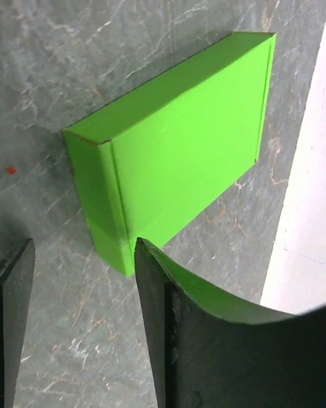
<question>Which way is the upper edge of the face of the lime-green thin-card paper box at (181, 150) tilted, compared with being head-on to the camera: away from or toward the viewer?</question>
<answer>Toward</answer>
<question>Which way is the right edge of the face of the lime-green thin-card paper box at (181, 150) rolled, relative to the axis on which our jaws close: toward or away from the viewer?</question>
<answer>Away</answer>
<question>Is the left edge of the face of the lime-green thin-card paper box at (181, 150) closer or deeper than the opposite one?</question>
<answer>Closer</answer>
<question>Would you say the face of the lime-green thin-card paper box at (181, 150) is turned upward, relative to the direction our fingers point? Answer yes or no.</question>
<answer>Yes</answer>
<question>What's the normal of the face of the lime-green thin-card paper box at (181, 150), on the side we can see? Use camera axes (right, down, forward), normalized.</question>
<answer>x=0.77, y=0.38, z=-0.52</answer>
